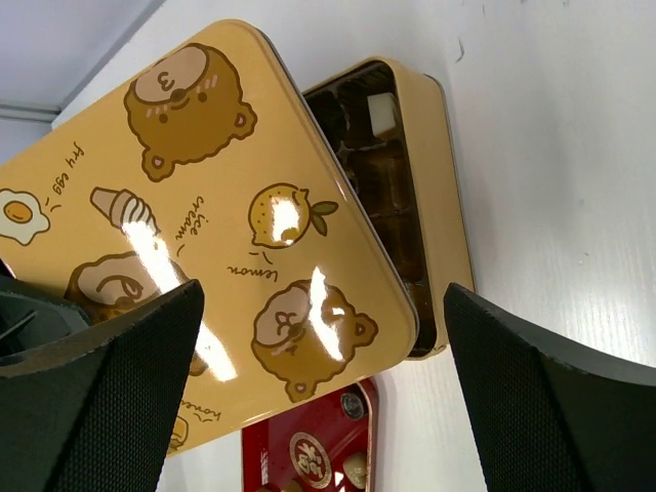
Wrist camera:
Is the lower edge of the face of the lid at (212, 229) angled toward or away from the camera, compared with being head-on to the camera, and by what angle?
away from the camera by 6 deg
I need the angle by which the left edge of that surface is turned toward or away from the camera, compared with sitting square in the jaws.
away from the camera by 10 deg
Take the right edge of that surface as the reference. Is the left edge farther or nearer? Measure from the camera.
farther
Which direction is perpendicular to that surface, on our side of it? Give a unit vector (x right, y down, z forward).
x=-0.18, y=0.14, z=-0.97
